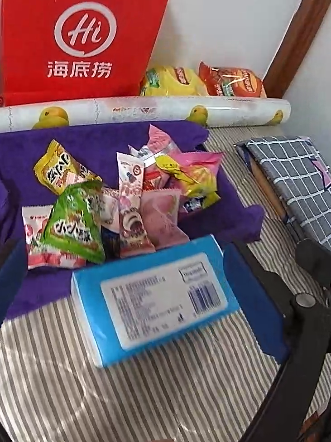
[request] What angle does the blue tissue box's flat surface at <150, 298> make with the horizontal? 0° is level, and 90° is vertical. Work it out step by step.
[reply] Normal (right, down, forward): x=0.34, y=-0.47, z=-0.81
Up: x=0.33, y=-0.51, z=-0.80
Result: 2°.
